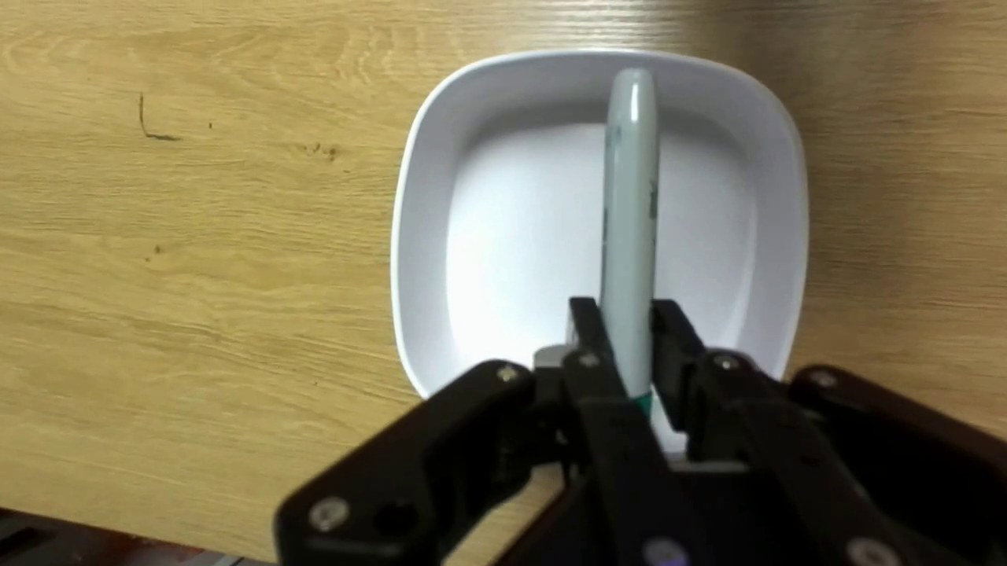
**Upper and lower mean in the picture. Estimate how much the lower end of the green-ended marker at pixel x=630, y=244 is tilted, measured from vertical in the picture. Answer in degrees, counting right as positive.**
-1

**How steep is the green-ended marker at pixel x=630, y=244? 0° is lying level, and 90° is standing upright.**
7°.

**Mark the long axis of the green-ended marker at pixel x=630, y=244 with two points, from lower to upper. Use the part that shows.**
x=627, y=413 and x=633, y=68

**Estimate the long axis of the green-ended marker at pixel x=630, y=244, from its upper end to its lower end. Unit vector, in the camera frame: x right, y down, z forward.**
[-0.02, 1.00, 0.01]

